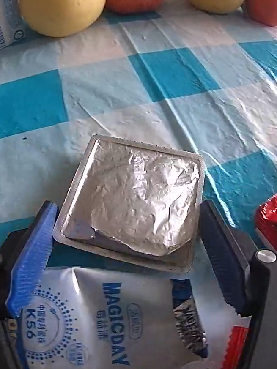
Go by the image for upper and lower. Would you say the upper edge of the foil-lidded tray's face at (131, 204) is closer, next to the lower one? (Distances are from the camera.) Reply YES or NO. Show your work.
Normal (right, down, forward): (0.07, -0.50, -0.86)
Result: NO
